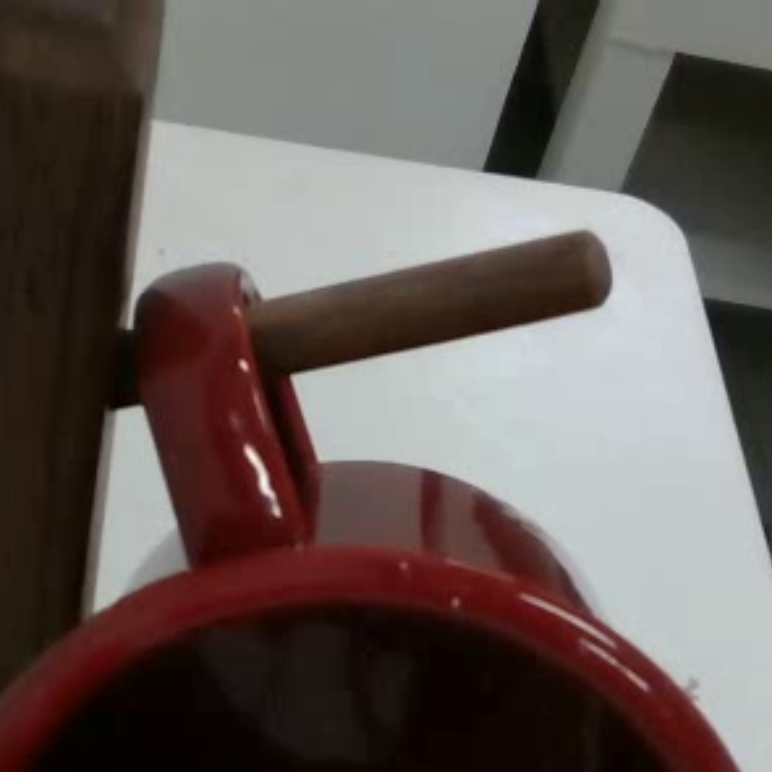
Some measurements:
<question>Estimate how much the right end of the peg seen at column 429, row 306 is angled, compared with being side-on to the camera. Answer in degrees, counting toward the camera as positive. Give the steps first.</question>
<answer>Ends: right column 610, row 263; left column 255, row 347
Axis, left to right (right, down, forward): x=0.97, y=-0.21, z=-0.11
Result: 4</answer>
